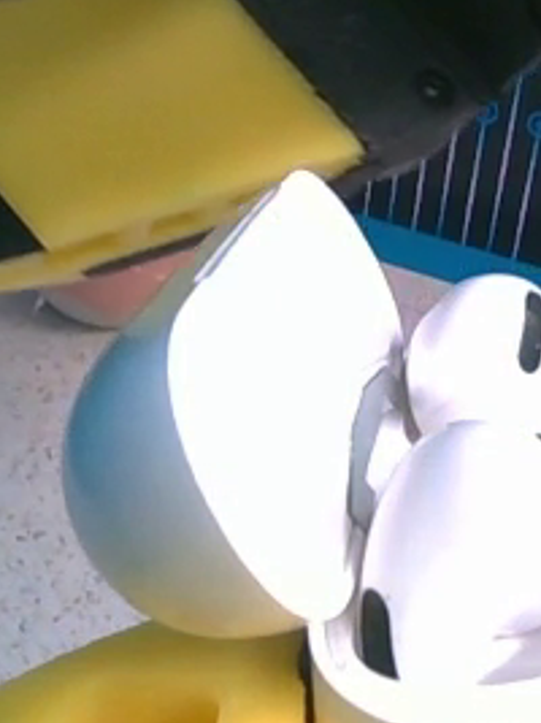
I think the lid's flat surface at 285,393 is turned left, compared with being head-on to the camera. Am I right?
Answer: no
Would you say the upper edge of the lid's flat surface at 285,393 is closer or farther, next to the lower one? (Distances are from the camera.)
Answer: farther
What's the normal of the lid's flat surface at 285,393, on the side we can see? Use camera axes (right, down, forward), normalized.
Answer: [0.81, -0.36, -0.45]
